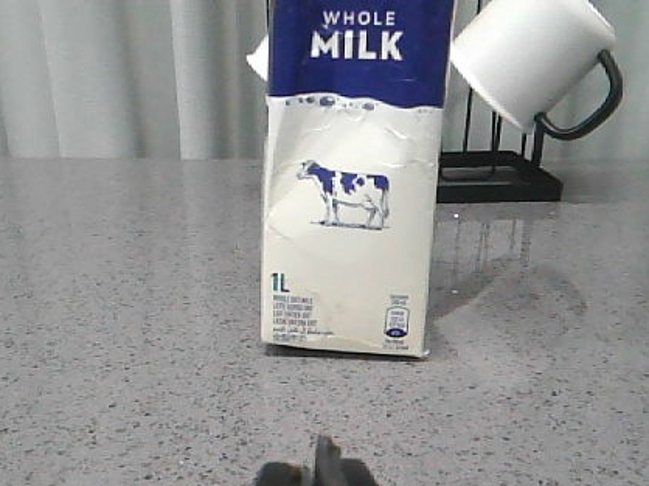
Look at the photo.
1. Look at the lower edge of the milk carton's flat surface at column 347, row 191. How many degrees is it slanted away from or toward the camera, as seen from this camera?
away from the camera by 13 deg
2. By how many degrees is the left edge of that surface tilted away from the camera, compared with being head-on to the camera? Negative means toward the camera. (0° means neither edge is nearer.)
6
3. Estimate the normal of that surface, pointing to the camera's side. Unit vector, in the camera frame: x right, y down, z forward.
(-0.13, 0.29, -0.95)
